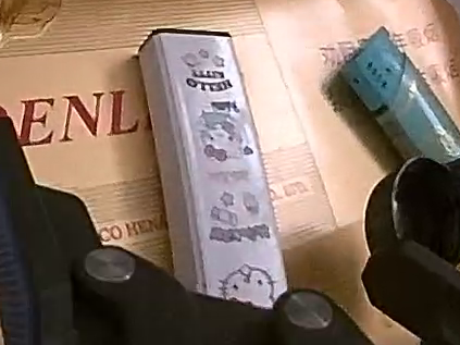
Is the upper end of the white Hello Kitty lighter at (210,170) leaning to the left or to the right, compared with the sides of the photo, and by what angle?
11° left
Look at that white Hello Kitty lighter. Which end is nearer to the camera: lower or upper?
lower
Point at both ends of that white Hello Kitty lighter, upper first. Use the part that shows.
(178,24) and (233,316)
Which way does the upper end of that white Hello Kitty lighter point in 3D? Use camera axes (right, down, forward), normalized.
x=-0.22, y=-0.94, z=0.28
